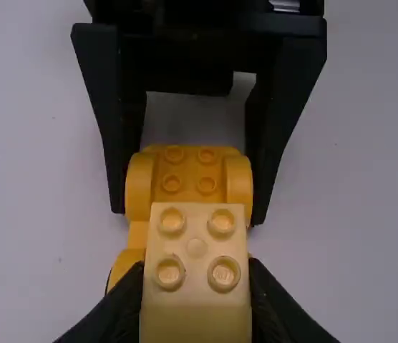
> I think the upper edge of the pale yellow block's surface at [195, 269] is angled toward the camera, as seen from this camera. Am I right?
no
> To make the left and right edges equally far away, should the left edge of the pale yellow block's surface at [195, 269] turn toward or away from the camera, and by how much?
0 deg
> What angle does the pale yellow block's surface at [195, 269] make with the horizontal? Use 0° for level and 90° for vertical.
1 deg
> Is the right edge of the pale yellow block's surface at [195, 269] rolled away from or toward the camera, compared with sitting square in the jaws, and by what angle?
away from the camera by 1 deg
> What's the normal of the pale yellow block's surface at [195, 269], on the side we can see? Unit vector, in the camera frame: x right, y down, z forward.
(0.01, -0.49, -0.87)
